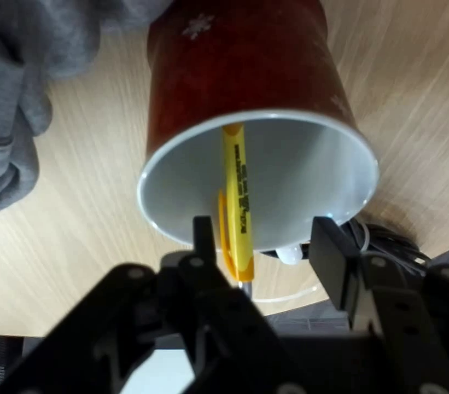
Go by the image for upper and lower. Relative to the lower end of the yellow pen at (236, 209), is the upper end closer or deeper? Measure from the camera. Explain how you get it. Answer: Ends: upper (233, 123); lower (240, 296)
Axis, lower to upper (right, down, forward): (-0.05, -0.99, -0.13)
Result: Closer
